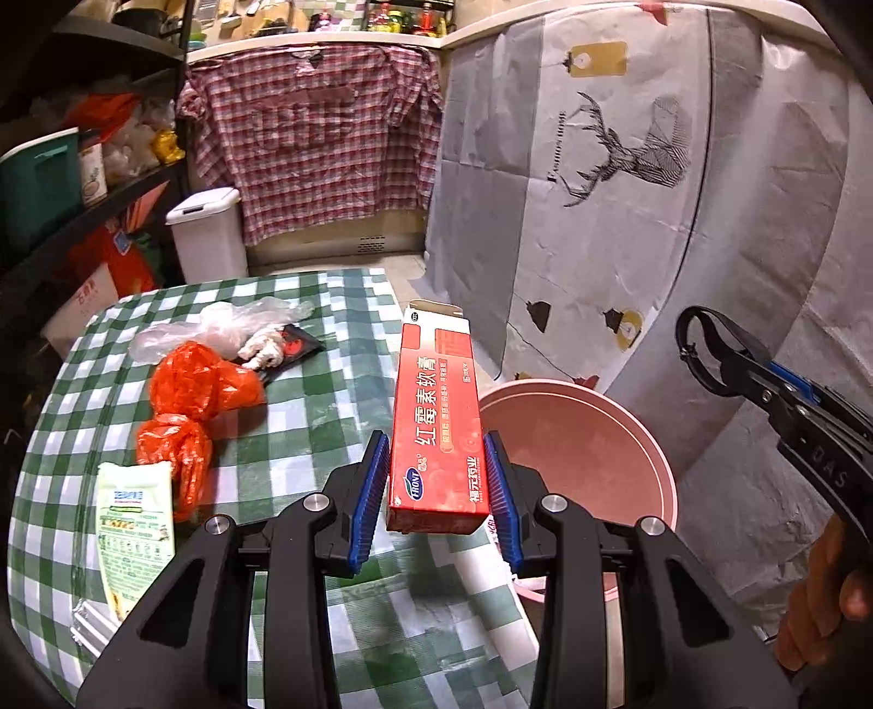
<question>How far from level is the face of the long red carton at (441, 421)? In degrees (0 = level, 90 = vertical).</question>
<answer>6°</answer>
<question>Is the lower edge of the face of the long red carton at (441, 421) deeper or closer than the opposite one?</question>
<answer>closer</answer>
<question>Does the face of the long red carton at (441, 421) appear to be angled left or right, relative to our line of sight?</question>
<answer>right</answer>
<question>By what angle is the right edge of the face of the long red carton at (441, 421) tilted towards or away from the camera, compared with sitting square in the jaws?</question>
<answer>10° away from the camera</answer>
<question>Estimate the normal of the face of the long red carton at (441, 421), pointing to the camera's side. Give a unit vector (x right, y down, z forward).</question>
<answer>x=0.19, y=-0.72, z=-0.66</answer>
